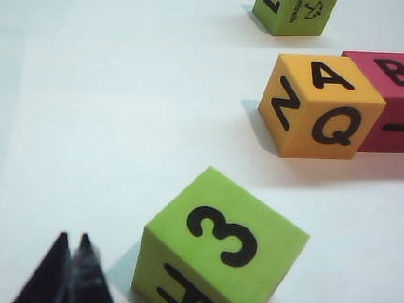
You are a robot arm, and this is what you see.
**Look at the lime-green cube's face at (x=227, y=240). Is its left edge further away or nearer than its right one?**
nearer

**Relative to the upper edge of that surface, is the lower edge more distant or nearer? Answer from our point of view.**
nearer

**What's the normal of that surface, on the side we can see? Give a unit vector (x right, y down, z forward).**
(0.23, -0.68, -0.70)

